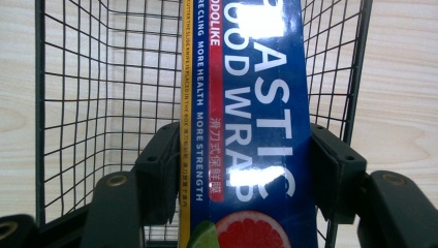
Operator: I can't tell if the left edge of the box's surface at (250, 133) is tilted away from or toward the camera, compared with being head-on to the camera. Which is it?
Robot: toward
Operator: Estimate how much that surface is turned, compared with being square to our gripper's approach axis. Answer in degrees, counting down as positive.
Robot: -26
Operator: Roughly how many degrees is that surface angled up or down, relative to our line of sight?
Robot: up by 6 degrees
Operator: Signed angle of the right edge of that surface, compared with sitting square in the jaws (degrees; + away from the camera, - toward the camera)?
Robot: 6
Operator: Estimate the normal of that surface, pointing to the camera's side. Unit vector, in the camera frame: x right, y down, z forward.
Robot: x=0.11, y=-0.14, z=-0.98
